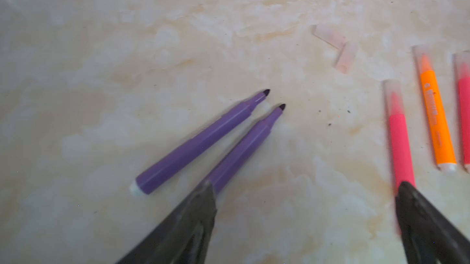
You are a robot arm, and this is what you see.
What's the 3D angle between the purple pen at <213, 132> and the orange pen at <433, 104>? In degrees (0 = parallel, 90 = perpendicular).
39 degrees.
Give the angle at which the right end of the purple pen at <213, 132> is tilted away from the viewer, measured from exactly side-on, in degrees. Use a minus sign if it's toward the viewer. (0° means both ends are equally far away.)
1
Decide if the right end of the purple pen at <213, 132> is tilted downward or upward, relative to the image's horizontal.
Up.
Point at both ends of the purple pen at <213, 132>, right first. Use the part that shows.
<269, 89> and <138, 190>
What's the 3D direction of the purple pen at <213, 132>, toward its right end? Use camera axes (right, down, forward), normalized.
x=0.80, y=-0.60, z=0.09
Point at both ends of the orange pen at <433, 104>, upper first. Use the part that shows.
<420, 45> and <448, 171>
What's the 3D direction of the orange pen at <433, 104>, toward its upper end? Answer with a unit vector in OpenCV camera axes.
x=0.24, y=-0.93, z=0.28
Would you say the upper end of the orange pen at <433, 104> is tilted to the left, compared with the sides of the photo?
Yes.
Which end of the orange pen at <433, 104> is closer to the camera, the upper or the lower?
Lower.
